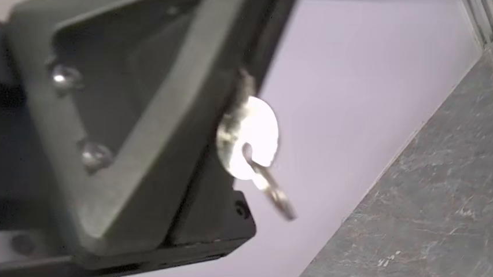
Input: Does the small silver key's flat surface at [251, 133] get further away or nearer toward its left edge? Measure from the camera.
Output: Further away
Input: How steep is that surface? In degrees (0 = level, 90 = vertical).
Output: 50°
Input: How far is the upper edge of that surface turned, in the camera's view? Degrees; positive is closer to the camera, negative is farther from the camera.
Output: -7
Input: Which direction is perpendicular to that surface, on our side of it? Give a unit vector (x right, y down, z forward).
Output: [-0.54, -0.09, -0.83]
